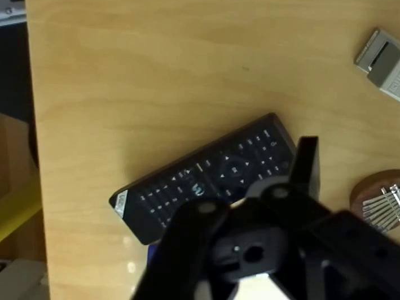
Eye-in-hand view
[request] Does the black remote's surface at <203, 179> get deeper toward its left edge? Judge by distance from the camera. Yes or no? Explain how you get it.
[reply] Normal (right, down, forward): (-0.28, 0.39, -0.88)
Result: Yes
